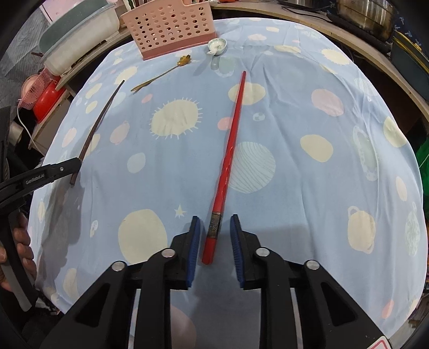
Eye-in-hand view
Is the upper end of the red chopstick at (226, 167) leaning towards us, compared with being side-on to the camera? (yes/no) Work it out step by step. Ends: upper (244, 71); lower (206, 264)
Axis, lower to upper (right, down, forward): [0.20, -0.88, 0.42]
Result: No.
